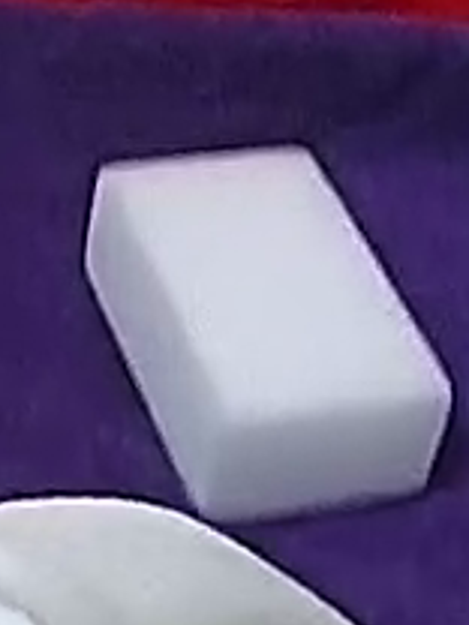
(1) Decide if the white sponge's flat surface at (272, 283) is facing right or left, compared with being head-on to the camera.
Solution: right
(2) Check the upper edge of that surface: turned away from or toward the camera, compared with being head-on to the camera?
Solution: away
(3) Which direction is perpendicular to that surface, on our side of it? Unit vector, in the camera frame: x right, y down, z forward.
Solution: [0.18, -0.74, -0.65]
